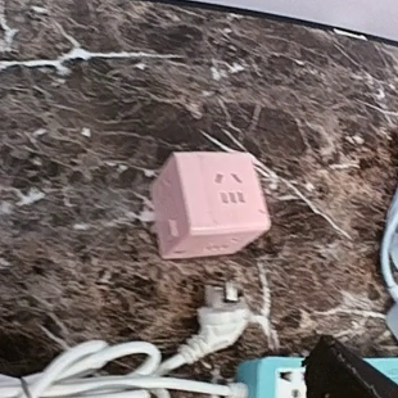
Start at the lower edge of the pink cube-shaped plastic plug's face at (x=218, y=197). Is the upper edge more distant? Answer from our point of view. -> yes
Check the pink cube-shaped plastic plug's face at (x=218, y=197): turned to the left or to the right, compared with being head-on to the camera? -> right
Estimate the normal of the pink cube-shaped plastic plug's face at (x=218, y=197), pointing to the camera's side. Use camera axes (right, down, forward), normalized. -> (0.38, -0.40, -0.84)
